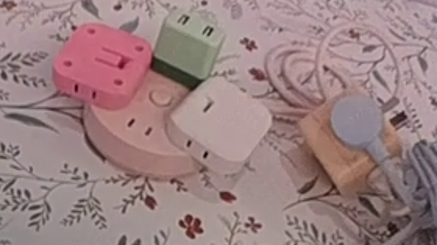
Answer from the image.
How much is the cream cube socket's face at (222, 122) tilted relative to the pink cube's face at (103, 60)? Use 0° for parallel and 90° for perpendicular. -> 1°.
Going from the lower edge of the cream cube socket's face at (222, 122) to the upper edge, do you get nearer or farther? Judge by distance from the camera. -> Farther.
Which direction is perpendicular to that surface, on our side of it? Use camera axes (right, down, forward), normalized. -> [0.32, -0.64, -0.70]
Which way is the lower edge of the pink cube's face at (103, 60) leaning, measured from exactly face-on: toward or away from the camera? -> Toward.
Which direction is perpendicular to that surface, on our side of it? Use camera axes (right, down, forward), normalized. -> [0.32, -0.62, -0.72]
